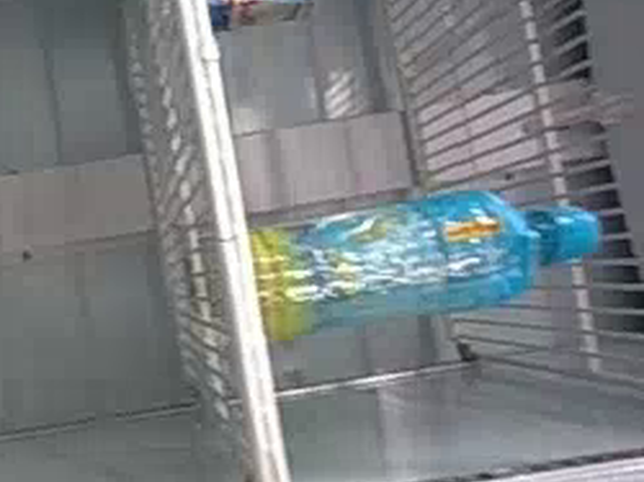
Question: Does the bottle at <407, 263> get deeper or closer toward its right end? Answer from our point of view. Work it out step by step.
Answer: Ends: right <599, 223>; left <257, 294>
Axis, left to right (right, down, forward): (0.91, -0.19, 0.38)
Result: deeper

